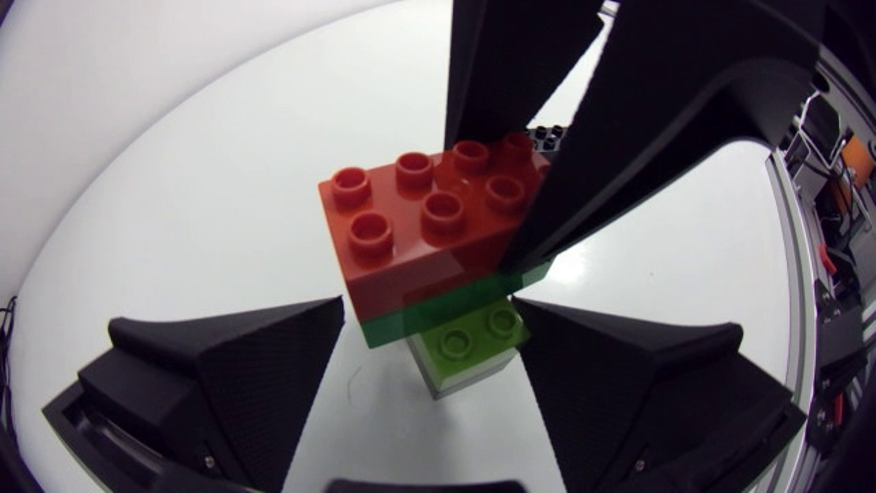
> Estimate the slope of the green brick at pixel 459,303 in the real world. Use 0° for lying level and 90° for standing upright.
6°.
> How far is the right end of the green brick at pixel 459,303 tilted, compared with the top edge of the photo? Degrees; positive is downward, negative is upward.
-21
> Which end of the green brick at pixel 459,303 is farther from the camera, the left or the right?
Right.
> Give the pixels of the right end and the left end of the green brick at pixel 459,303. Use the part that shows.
551,263 and 364,336
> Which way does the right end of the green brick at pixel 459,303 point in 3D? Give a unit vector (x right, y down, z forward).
x=0.91, y=-0.29, z=0.31
